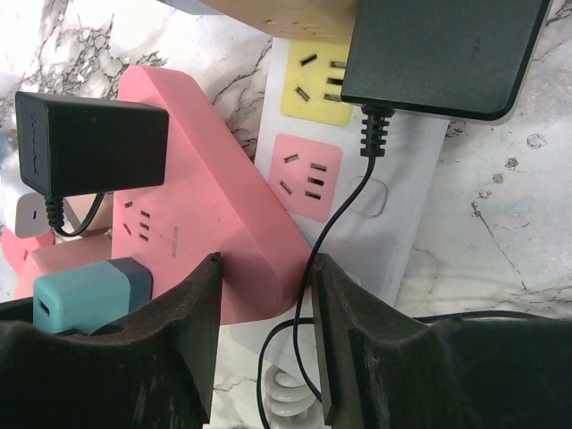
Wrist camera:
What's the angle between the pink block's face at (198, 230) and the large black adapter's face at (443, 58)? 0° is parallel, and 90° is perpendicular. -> 6°
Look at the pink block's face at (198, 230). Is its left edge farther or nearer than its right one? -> farther
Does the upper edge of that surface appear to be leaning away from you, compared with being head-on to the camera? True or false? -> false
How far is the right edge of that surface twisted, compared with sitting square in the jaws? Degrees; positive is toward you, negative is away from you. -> 31
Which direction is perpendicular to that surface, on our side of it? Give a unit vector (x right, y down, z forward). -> x=-0.53, y=0.17, z=-0.83
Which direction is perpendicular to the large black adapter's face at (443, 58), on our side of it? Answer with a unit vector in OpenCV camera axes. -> x=-0.45, y=0.19, z=-0.88
